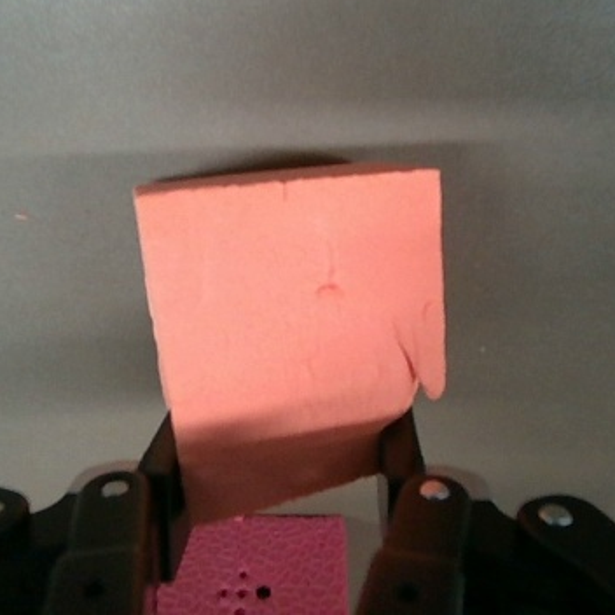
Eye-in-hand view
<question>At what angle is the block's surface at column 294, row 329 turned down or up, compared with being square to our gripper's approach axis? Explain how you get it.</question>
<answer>Normal (right, down, forward): (0.21, 0.31, -0.93)
Fingers: (0.04, -0.24, 0.97)
Result: 5° down</answer>
